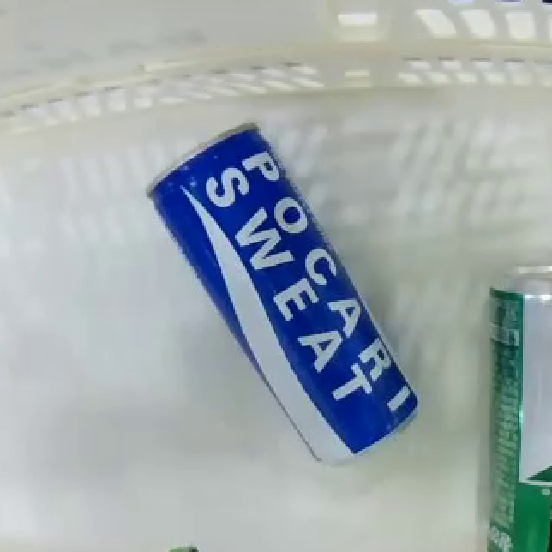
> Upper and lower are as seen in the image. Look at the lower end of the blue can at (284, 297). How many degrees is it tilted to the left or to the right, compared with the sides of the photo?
31° right
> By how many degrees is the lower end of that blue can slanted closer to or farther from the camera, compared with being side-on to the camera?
6° farther
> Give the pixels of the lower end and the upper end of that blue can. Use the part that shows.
(372, 446) and (197, 149)
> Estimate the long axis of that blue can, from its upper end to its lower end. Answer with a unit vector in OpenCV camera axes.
x=0.51, y=0.86, z=0.06
